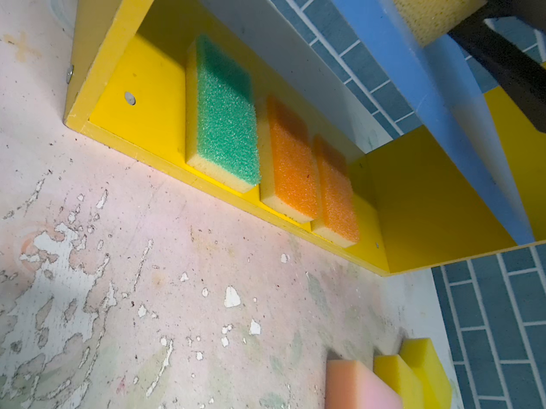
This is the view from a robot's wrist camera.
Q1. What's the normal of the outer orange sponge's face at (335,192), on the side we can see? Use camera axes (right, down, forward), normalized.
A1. x=0.81, y=-0.34, z=-0.48

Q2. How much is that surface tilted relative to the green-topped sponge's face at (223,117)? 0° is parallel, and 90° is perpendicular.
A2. 2 deg.

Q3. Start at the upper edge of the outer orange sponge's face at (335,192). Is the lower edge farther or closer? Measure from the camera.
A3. Closer.

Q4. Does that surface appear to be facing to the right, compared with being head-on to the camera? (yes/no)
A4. Yes.

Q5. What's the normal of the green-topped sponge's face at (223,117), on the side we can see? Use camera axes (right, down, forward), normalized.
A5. x=0.79, y=-0.37, z=-0.49

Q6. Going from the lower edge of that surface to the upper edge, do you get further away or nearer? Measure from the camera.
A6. Further away.

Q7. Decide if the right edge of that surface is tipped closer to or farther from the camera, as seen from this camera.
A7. Farther.

